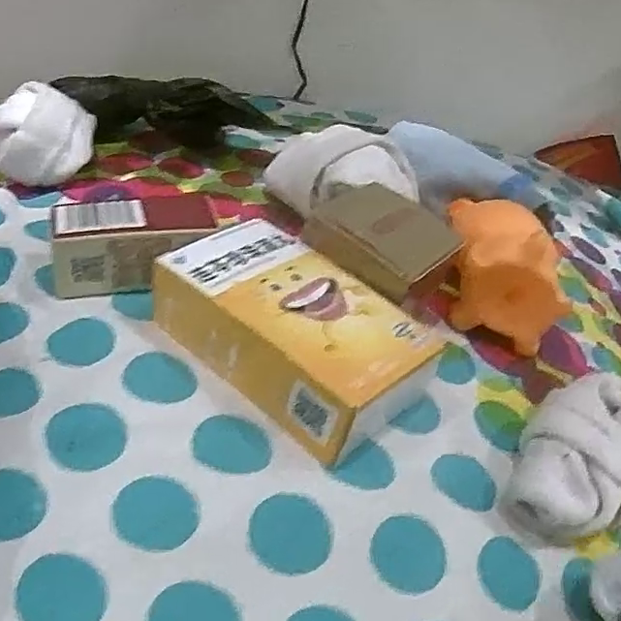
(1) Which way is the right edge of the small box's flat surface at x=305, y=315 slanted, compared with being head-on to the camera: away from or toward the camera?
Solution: Away
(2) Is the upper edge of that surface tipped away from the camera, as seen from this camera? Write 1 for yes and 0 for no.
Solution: 1
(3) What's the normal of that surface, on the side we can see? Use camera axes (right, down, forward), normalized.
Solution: [0.21, -0.76, -0.62]
